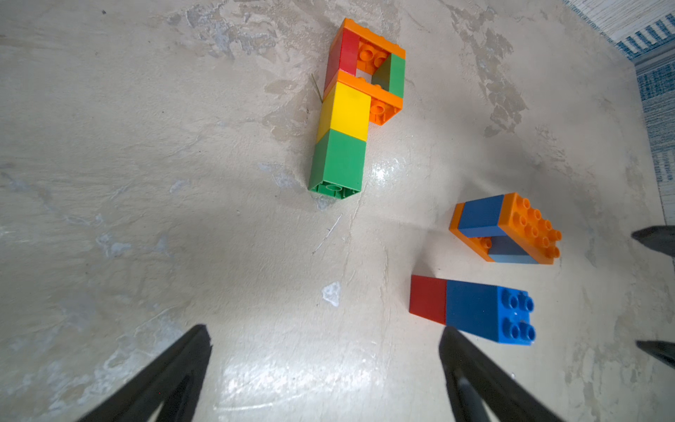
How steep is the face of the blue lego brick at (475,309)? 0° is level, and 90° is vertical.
88°.
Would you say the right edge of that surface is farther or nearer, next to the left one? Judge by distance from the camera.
Nearer.
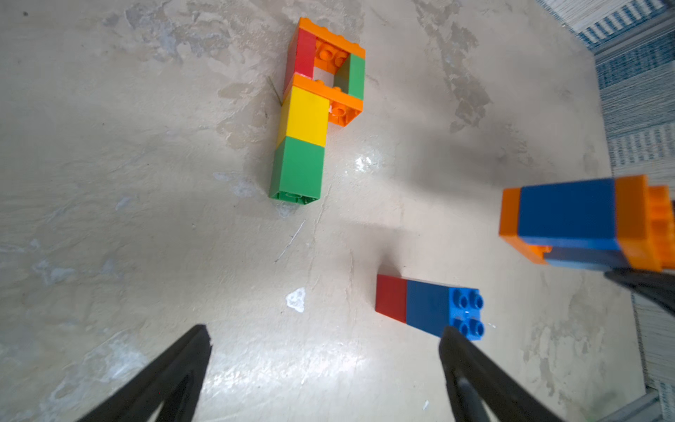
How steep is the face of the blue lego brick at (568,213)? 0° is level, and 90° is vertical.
79°.
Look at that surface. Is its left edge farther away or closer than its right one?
Farther away.
